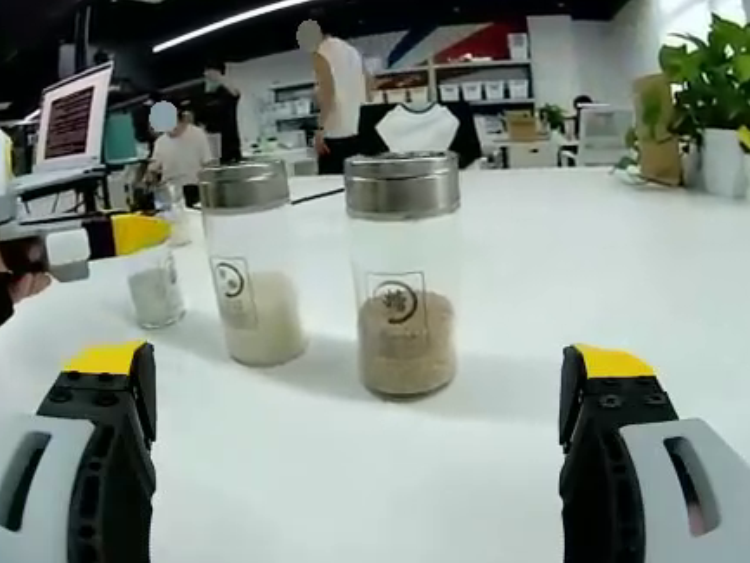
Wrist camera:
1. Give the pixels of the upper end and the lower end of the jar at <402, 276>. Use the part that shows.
<394, 154> and <406, 397>
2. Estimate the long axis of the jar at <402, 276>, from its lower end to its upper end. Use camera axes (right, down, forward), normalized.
x=-0.07, y=-0.92, z=-0.39
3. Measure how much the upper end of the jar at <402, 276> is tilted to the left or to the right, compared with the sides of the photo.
To the left by 3 deg
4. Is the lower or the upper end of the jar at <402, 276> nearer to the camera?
The upper end
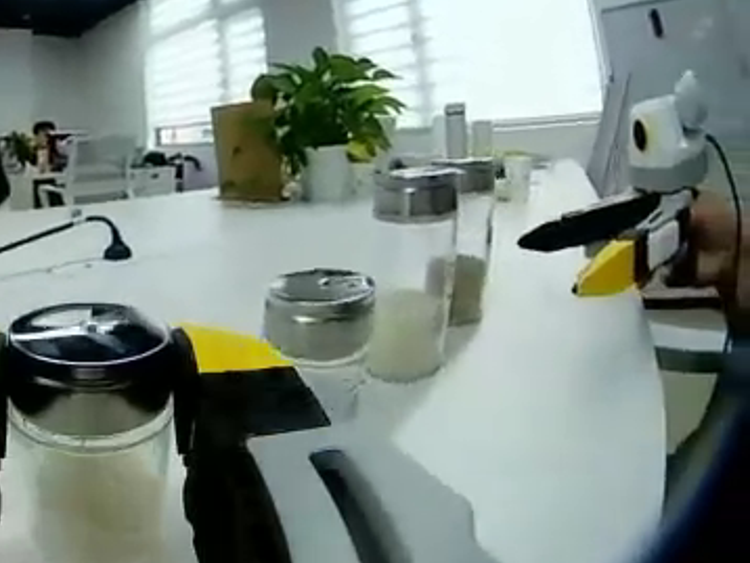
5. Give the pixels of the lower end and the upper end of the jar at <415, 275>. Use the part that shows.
<397, 379> and <420, 169>
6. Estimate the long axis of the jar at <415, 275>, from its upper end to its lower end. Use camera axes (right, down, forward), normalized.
x=-0.06, y=0.96, z=0.26
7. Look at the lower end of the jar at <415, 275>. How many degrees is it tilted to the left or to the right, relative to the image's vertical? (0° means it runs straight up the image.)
To the left by 6 deg
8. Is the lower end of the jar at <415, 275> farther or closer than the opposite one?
Farther
